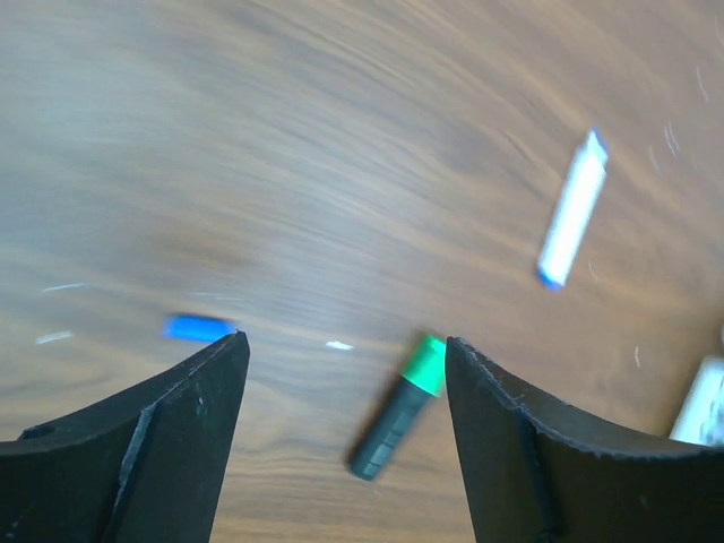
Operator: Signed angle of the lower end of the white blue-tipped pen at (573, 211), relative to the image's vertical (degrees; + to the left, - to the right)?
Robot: 20
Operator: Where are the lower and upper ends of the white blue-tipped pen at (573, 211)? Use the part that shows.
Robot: (545, 287) and (602, 129)
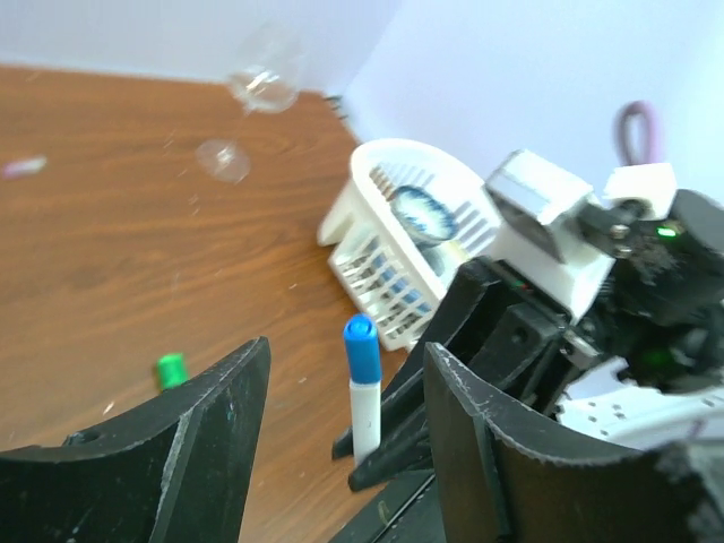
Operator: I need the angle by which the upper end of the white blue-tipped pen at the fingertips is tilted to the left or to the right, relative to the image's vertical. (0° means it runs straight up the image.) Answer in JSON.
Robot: {"direction": "left", "degrees": 2}
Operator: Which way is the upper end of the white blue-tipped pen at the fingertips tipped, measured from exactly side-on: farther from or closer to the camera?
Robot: closer
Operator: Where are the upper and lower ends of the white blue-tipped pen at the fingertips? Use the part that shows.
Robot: (363, 315) and (367, 465)
